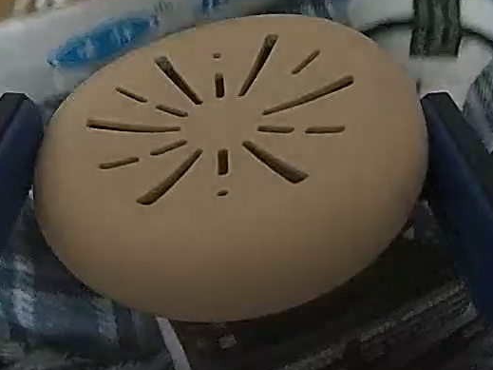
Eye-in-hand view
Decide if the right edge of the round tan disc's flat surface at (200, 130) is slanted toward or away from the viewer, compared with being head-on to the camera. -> toward the viewer
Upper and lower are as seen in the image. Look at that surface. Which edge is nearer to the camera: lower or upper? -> the lower edge
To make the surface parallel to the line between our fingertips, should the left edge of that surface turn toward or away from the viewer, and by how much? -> turn it 8 degrees toward the viewer
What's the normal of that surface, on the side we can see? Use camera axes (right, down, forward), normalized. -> (-0.10, -0.59, -0.80)
